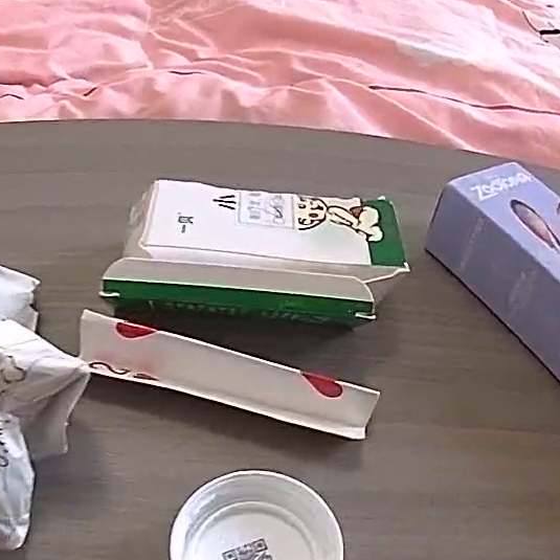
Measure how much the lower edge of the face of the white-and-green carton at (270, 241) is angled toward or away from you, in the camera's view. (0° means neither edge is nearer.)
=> 50° toward
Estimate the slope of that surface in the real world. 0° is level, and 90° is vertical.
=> 0°
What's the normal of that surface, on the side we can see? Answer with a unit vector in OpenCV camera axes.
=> x=0.11, y=-0.73, z=-0.68
